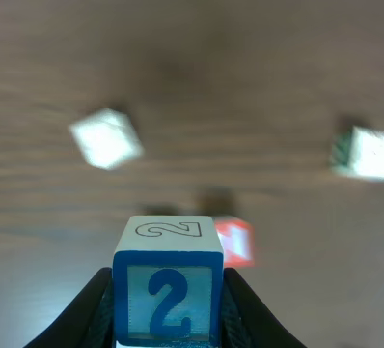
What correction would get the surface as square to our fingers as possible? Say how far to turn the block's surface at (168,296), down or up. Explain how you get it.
Normal (right, down, forward): [0.05, 0.09, -0.99]
Fingers: [-0.07, -0.44, 0.90]
Result: Turn it down by 21°

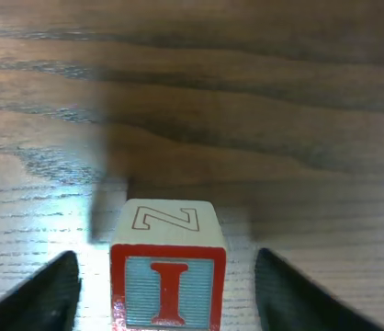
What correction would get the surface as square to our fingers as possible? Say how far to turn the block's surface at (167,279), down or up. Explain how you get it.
Normal (right, down, forward): [0.07, 0.26, -0.96]
Fingers: [-0.08, -0.42, 0.90]
Result: Turn it down by 10°

